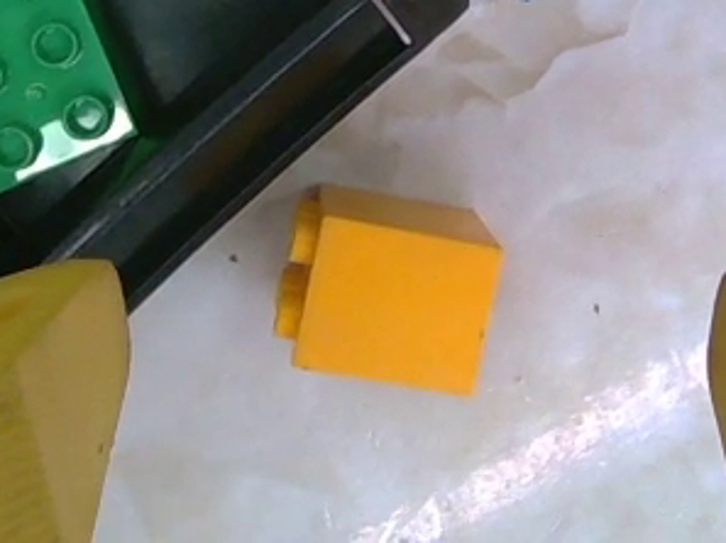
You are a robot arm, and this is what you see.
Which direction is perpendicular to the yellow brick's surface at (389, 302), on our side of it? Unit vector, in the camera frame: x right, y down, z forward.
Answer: x=0.07, y=0.28, z=-0.96
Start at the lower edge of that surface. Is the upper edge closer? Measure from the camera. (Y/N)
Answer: Y
